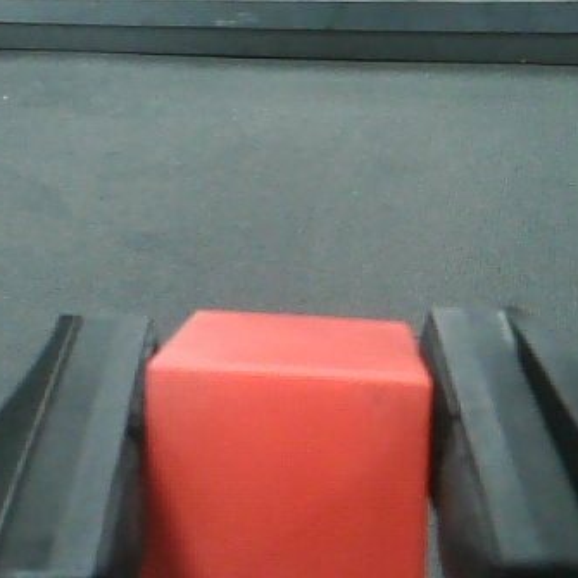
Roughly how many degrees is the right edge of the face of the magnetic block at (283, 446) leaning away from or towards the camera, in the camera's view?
1° towards

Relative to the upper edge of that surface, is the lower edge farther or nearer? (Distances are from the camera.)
farther

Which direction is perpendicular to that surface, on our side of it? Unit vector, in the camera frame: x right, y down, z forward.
(0.00, 0.29, -0.96)

